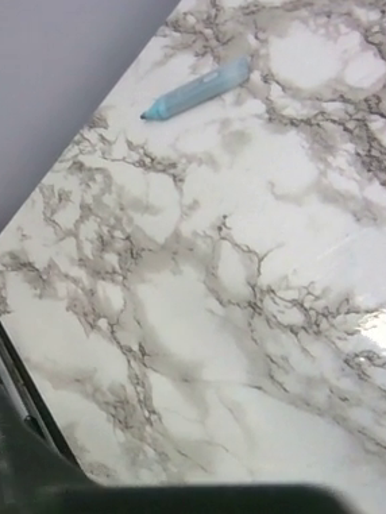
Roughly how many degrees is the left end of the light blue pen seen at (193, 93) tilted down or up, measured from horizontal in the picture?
down by 26 degrees

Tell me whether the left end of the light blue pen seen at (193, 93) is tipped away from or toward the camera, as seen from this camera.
away

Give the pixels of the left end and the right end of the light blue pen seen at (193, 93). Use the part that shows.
(141, 119) and (250, 65)

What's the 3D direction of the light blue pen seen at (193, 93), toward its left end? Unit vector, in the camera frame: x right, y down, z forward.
[-0.87, 0.22, 0.43]

